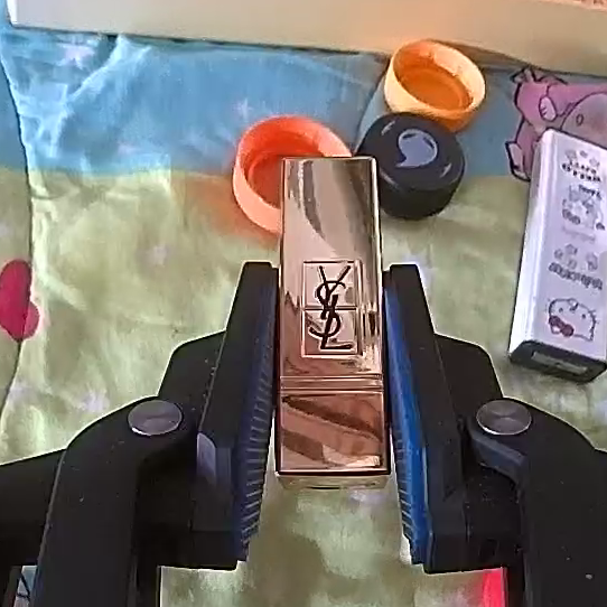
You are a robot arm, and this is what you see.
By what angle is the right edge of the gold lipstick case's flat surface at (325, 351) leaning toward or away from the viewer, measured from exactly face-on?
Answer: Toward the viewer by 1°.
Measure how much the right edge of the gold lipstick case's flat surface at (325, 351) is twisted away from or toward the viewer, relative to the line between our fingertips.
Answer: Toward the viewer by 1°.
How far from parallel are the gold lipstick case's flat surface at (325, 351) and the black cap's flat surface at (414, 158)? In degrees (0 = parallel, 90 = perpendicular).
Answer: 16°.
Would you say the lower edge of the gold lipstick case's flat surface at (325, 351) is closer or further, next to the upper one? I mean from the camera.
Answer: Closer.
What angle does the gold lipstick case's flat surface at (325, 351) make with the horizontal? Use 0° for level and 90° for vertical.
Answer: 18°.
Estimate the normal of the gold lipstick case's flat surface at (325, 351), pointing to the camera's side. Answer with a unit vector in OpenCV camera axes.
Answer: x=-0.04, y=-0.29, z=-0.95
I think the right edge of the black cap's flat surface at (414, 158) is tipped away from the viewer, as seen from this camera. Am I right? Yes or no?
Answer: Yes.
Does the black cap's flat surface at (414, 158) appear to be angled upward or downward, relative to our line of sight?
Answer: Upward.
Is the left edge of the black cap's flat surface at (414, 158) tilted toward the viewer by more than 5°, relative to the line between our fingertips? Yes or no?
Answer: Yes.
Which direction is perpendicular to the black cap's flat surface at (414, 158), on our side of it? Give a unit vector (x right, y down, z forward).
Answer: x=0.21, y=-0.39, z=-0.90
